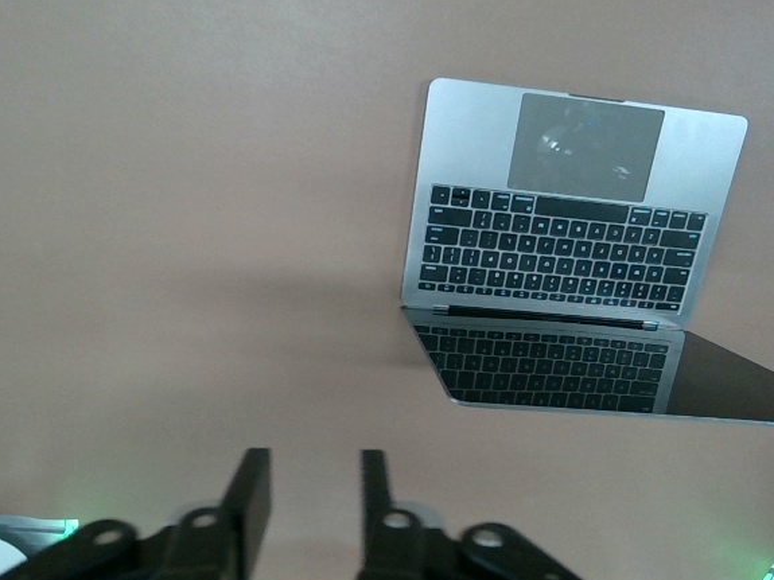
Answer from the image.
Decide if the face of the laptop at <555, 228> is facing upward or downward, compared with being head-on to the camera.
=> down
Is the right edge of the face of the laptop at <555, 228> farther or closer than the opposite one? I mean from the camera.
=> farther
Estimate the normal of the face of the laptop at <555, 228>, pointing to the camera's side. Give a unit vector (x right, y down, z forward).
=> [0.14, 0.28, -0.95]
